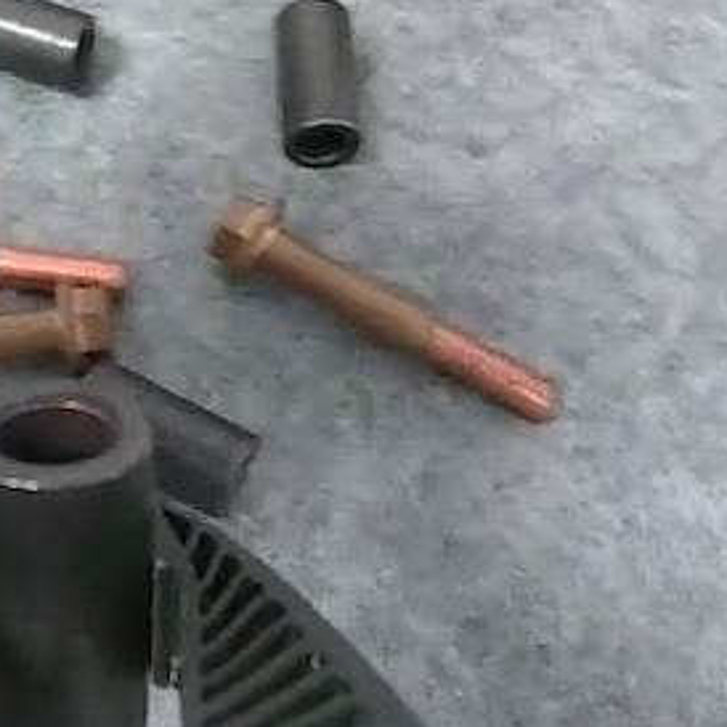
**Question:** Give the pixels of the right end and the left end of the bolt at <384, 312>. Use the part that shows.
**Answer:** <558, 408> and <220, 221>

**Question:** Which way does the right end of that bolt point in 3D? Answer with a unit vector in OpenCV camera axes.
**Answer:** (0.87, 0.50, 0.05)

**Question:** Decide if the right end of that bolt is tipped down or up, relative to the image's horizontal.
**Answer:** down

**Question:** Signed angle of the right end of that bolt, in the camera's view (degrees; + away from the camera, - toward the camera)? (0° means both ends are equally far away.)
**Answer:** 3

